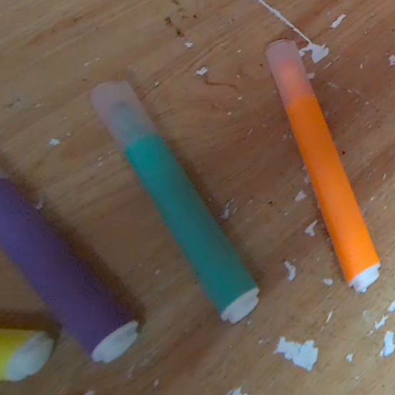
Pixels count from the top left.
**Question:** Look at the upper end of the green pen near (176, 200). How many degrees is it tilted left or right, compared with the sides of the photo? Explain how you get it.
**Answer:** Ends: upper (103, 83); lower (247, 314)
Result: 32° left

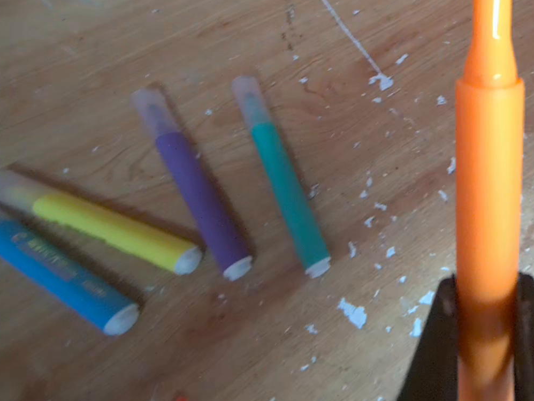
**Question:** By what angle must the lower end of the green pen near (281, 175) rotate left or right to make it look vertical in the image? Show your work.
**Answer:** Ends: lower (322, 273); upper (240, 76)
Result: turn it 23° left

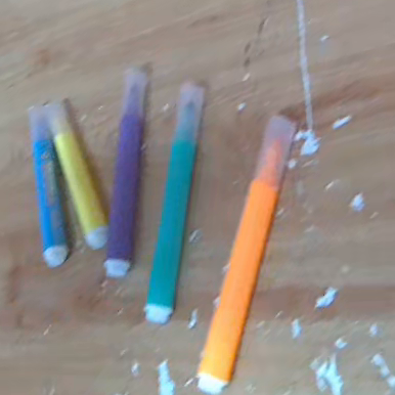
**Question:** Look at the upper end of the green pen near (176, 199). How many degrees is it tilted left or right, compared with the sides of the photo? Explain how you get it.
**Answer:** Ends: upper (194, 82); lower (157, 323)
Result: 9° right

